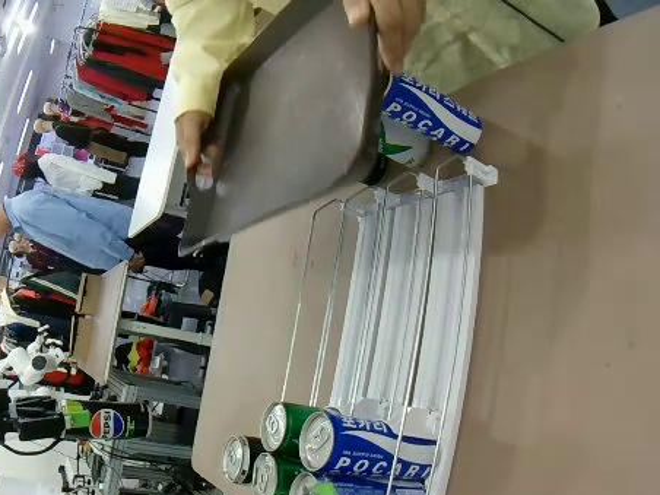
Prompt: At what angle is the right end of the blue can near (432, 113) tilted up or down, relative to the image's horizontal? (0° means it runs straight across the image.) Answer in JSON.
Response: {"direction": "down", "degrees": 32}

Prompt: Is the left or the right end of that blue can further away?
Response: The right end

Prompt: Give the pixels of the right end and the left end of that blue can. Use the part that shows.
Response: (476, 142) and (388, 87)

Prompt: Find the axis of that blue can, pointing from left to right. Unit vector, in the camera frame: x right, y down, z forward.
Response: x=0.82, y=0.33, z=0.46

